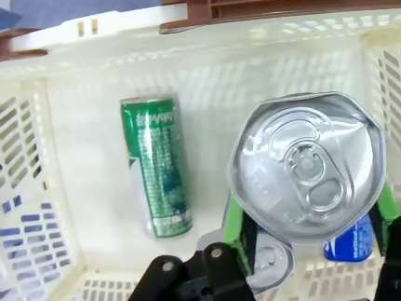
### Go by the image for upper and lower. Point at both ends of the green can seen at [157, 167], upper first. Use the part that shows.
[148, 96] and [170, 237]

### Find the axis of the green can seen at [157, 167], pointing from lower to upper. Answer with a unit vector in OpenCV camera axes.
x=-0.11, y=-0.96, z=-0.25

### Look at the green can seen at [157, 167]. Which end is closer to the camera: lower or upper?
upper

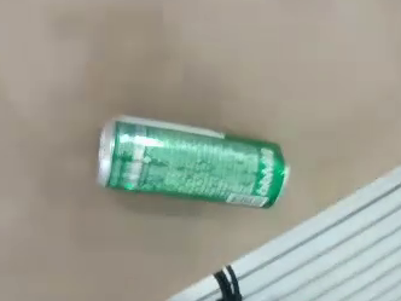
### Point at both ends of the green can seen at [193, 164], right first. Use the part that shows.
[286, 183] and [99, 148]

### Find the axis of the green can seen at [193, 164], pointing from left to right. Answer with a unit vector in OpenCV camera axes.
x=0.94, y=0.18, z=0.30

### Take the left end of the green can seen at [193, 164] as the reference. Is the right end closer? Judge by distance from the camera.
no

